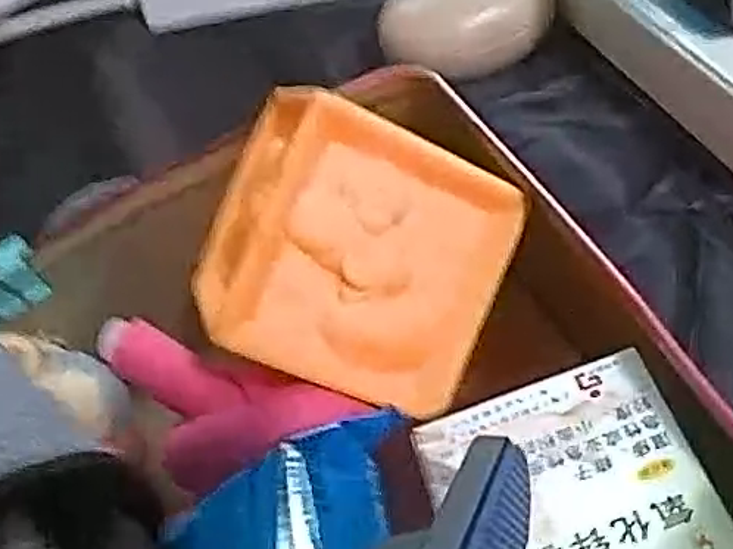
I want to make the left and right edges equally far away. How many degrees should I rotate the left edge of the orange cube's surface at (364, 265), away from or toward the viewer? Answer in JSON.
{"turn": "away", "degrees": 12}

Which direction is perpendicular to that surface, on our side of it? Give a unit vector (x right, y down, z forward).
[0.21, 0.13, -0.97]

